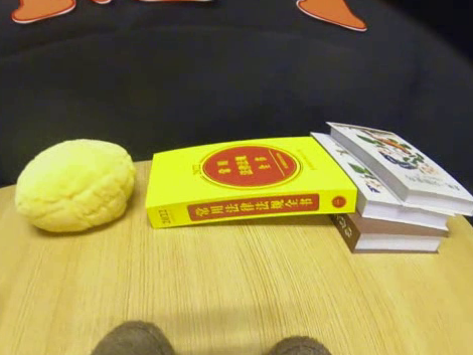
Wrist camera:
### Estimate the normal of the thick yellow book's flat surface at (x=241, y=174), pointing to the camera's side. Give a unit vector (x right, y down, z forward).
[-0.12, -0.86, -0.50]

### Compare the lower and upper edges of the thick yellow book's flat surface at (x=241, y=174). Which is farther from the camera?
upper

